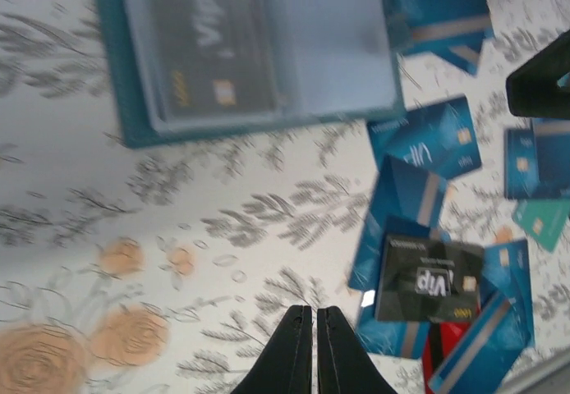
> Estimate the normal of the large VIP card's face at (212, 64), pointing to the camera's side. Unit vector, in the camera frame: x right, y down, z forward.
x=0.40, y=-0.01, z=-0.91
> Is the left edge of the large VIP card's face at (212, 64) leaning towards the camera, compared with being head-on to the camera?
yes
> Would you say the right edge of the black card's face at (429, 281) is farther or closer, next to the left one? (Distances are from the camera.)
farther
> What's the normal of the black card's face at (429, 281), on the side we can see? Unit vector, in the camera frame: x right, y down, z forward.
x=0.35, y=0.02, z=-0.94
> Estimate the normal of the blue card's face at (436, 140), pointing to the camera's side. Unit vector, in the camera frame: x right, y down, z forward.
x=0.31, y=0.00, z=-0.95
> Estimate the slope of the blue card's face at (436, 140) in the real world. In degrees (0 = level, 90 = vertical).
0 deg
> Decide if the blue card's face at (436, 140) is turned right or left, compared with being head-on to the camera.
right
